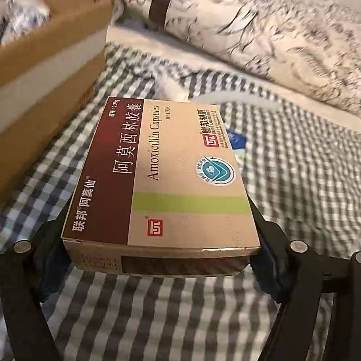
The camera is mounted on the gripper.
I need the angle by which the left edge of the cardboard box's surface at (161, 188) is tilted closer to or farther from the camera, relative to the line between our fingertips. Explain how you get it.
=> Normal (right, down, forward): x=0.15, y=-0.67, z=-0.73
Line between the fingertips: x=1.00, y=0.00, z=0.10
Result: Closer to the camera by 5 degrees.
